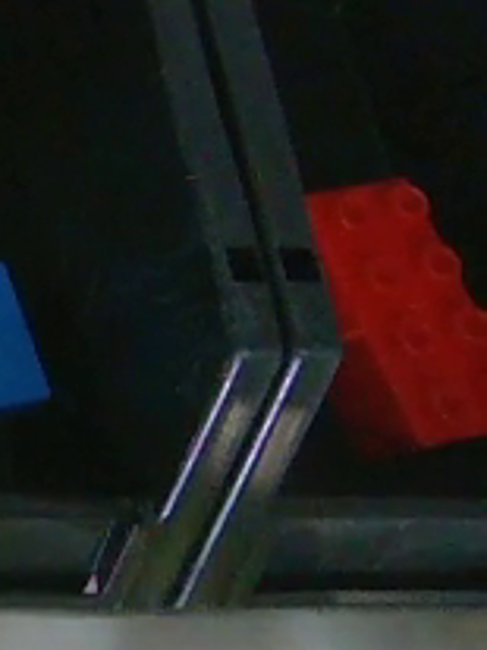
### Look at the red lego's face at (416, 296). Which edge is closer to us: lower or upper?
Lower

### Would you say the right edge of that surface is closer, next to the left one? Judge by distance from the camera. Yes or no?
No

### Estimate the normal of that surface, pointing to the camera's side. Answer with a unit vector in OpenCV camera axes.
x=0.56, y=-0.33, z=-0.76

